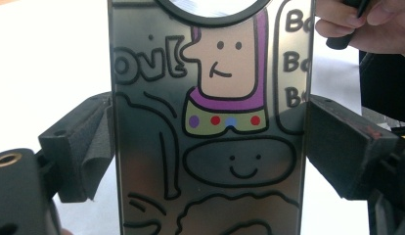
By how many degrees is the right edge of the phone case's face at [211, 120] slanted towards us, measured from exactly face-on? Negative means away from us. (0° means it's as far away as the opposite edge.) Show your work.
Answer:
Normal (right, down, forward): x=0.09, y=0.15, z=-0.99
Result: -8
